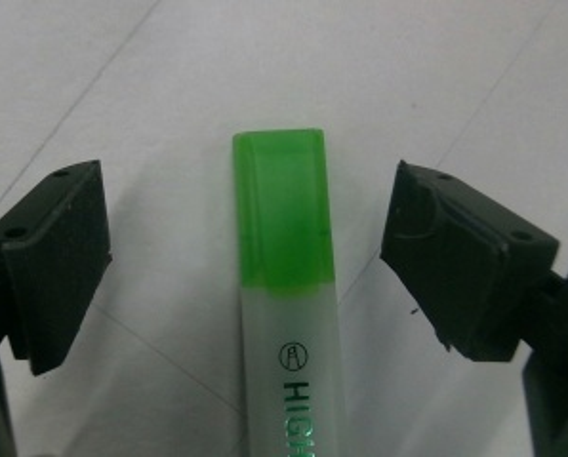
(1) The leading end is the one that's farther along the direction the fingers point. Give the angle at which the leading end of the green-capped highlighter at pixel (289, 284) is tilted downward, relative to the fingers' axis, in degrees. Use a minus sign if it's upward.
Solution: -70
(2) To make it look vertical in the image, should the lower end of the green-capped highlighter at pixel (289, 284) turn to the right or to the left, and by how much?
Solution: turn it 4° to the left
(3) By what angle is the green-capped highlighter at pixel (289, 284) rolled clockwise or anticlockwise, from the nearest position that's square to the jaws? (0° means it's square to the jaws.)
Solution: 4° anticlockwise
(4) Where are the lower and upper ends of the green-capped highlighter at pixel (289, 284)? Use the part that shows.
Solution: (302, 456) and (277, 129)
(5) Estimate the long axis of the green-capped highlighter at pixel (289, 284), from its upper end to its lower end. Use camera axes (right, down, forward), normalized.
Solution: x=0.08, y=1.00, z=-0.03
